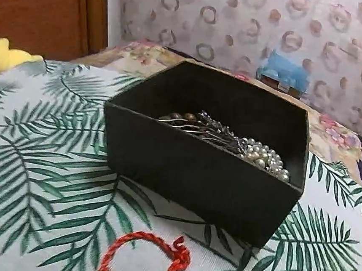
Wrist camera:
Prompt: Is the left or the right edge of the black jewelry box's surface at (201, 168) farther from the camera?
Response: left

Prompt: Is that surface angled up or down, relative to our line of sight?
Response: down

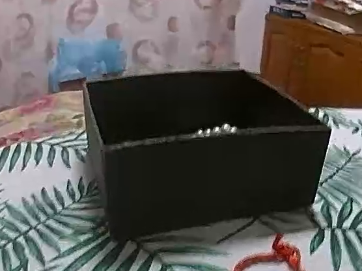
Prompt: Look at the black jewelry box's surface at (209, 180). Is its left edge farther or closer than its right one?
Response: closer

